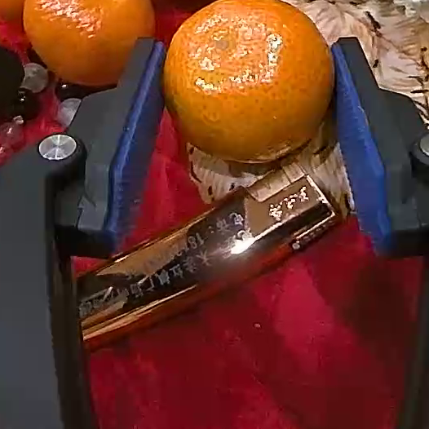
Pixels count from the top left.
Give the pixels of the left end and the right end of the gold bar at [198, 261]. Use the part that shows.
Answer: [69, 318] and [321, 190]
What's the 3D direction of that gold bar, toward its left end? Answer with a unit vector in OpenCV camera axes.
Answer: [-0.84, 0.51, 0.18]
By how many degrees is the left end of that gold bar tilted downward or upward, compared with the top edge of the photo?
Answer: downward by 27°
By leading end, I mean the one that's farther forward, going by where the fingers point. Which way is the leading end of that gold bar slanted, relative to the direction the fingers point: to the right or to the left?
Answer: to the right
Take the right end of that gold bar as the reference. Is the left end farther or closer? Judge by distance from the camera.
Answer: farther
